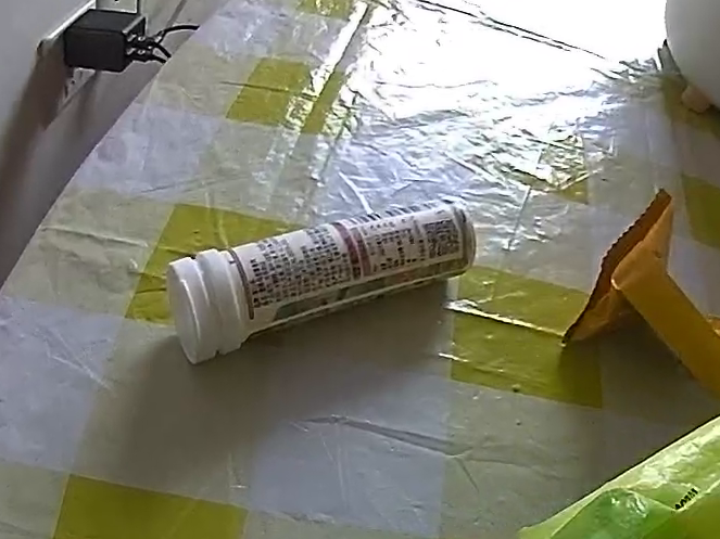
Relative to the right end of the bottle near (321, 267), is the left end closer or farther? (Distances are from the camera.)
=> closer
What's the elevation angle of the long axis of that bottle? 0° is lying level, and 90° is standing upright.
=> 1°
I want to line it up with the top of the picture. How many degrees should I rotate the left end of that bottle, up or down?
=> turn it 17° up
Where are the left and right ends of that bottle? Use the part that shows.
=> (172, 317) and (473, 227)
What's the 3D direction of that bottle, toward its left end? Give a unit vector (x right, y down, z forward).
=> (-0.88, 0.24, -0.42)
